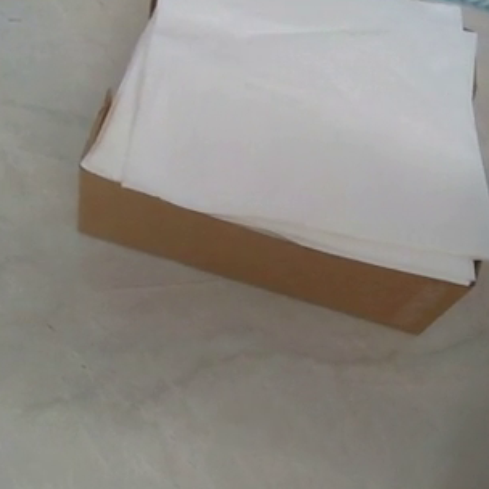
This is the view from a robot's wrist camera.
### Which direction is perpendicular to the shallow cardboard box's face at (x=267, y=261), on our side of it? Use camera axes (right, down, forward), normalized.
x=-0.20, y=0.81, z=-0.55

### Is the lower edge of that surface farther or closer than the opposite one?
Farther

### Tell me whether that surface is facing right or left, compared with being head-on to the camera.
Left

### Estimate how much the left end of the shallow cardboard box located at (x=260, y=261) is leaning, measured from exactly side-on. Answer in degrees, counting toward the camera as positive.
8

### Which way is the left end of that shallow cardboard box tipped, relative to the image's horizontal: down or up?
Up

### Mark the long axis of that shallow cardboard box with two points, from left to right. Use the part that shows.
(x=70, y=202) and (x=458, y=323)

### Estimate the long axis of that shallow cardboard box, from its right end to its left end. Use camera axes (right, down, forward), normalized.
x=-0.95, y=-0.30, z=-0.09

